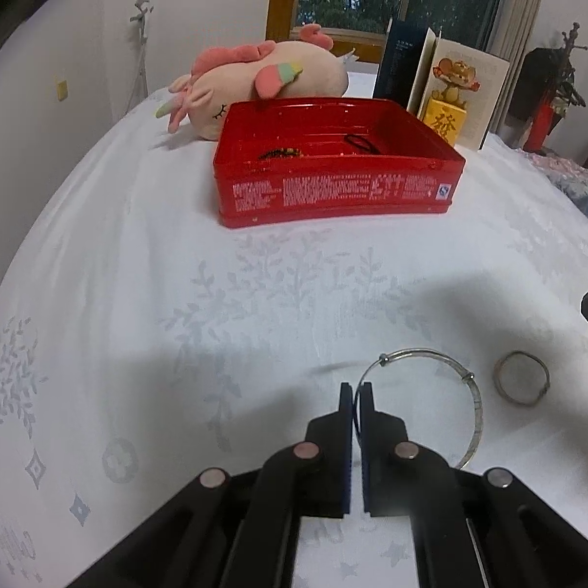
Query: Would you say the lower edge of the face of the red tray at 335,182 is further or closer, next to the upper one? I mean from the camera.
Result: Further.
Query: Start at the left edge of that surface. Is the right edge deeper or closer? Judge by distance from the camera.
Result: Deeper.
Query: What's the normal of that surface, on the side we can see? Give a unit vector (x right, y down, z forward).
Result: x=0.15, y=0.75, z=-0.64
